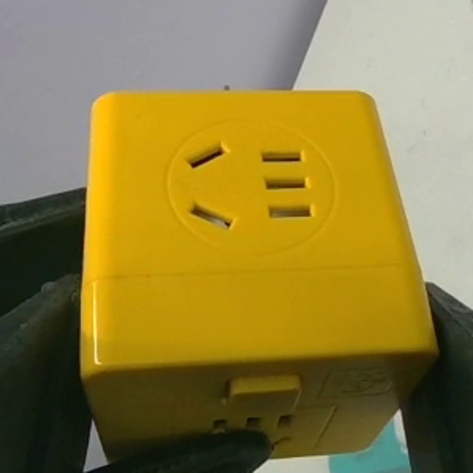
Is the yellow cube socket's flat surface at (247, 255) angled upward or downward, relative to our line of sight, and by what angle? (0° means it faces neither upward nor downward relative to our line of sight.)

29° upward.

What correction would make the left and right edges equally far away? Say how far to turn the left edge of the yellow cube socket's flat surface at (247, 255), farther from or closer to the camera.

Turn it 4° farther from the camera.

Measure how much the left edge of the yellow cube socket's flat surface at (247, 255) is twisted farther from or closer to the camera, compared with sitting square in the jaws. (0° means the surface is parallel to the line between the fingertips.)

4° closer to the camera.

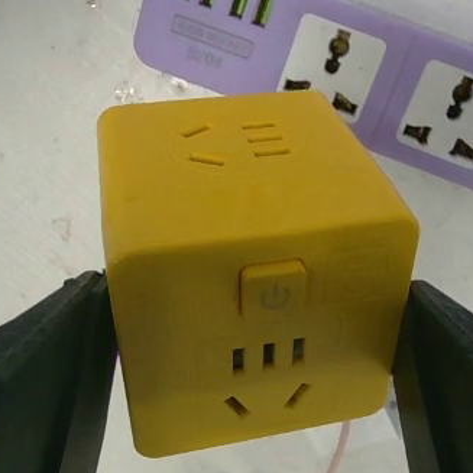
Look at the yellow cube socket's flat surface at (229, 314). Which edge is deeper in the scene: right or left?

The right edge.

